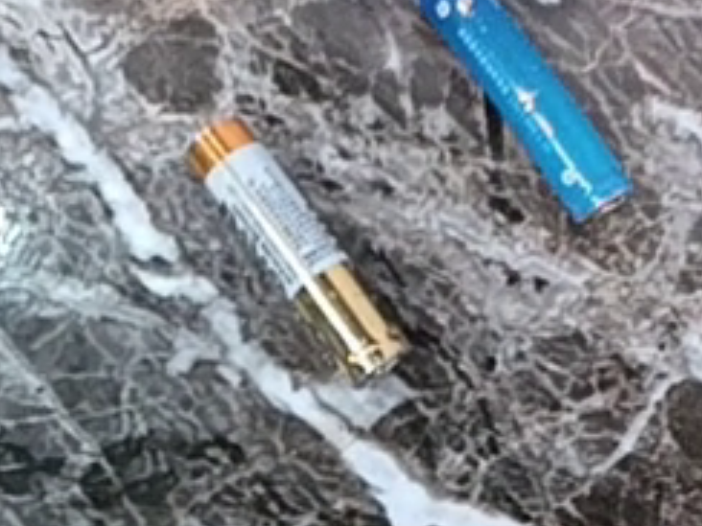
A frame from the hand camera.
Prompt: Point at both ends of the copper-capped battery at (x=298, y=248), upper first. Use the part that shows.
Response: (x=210, y=126) and (x=381, y=372)

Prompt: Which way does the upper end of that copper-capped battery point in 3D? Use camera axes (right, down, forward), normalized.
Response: (-0.55, -0.81, 0.19)

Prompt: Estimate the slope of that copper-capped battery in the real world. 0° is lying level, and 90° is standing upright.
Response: 1°.

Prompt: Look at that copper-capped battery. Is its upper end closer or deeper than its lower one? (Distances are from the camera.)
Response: Deeper.

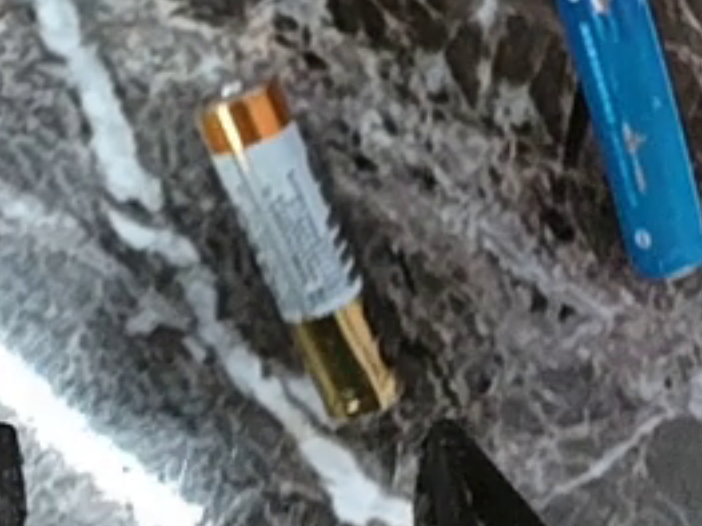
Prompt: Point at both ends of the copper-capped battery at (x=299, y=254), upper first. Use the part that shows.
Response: (x=232, y=94) and (x=365, y=414)

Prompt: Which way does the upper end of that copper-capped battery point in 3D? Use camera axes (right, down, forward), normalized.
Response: (-0.35, -0.87, -0.35)

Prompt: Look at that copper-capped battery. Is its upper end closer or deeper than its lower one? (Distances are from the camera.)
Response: Closer.

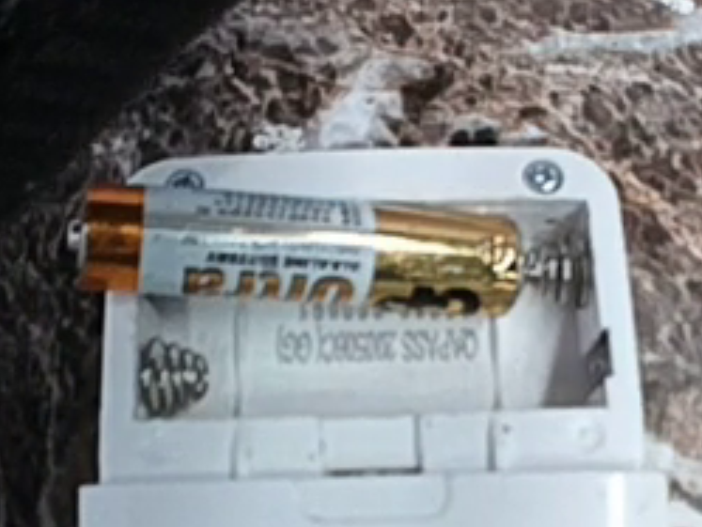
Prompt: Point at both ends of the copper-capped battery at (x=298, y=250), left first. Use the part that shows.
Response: (x=73, y=238) and (x=523, y=271)

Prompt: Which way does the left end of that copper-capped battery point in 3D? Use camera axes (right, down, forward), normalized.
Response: (-0.98, -0.08, -0.20)

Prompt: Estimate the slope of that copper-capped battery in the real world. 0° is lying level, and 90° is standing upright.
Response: 14°.

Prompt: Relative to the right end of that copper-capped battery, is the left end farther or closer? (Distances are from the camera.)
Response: Closer.

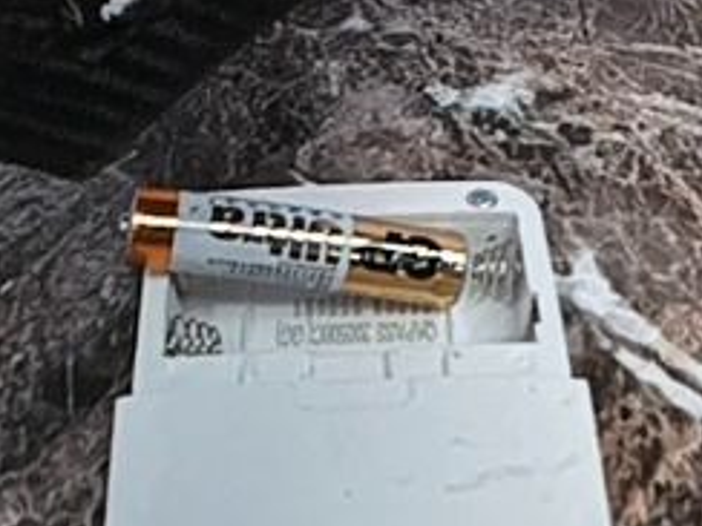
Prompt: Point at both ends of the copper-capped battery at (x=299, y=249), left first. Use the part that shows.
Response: (x=129, y=226) and (x=468, y=279)

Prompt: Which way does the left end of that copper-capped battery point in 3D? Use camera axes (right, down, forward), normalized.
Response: (-0.98, -0.17, -0.10)

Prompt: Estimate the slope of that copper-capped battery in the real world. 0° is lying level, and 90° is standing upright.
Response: 11°.

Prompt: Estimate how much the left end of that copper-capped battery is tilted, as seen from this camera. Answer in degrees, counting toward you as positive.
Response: 3

